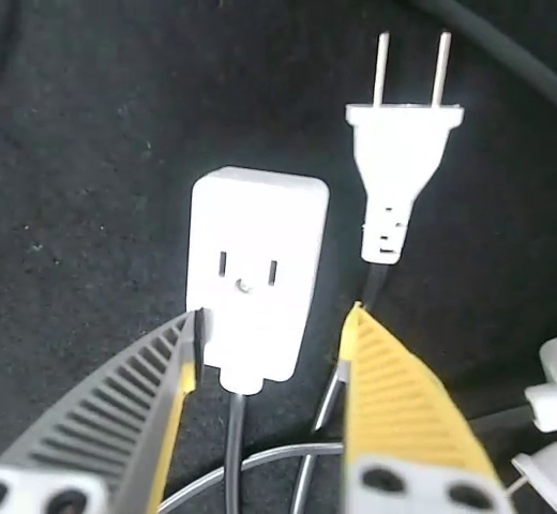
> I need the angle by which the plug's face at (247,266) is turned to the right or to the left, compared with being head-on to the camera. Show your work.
Normal (right, down, forward): [-0.08, 0.31, -0.95]
Result: 9 degrees left
